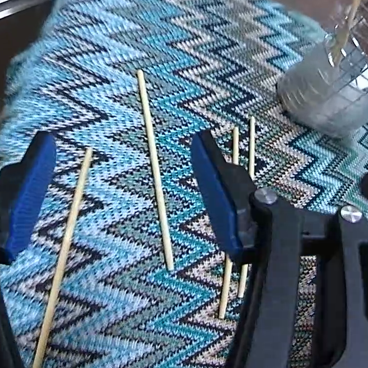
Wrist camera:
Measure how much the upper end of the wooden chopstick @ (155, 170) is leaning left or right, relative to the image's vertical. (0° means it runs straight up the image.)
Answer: 9° left.
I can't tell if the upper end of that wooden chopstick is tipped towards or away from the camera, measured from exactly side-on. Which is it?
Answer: Away from the camera.
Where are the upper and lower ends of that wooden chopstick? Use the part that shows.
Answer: (139, 69) and (170, 271)
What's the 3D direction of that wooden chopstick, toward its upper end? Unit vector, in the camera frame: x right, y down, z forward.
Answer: (-0.18, -0.96, 0.21)
